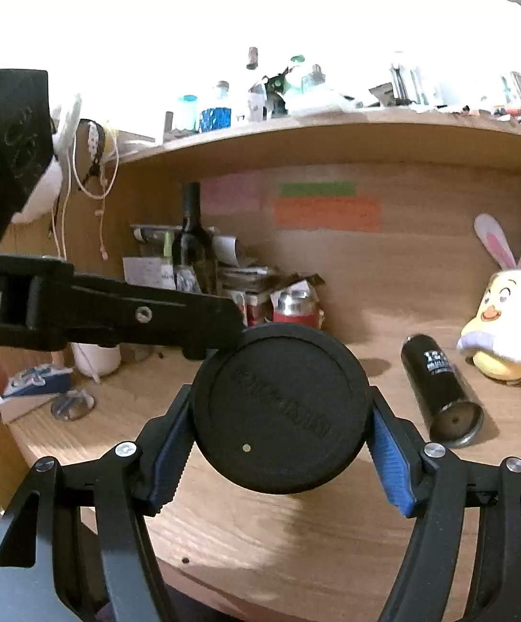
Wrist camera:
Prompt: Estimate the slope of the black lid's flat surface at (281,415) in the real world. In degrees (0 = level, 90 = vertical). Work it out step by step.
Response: Normal (right, down, forward): x=-0.08, y=-0.52, z=-0.85
Up: x=-0.03, y=-0.96, z=-0.27
Result: 43°.

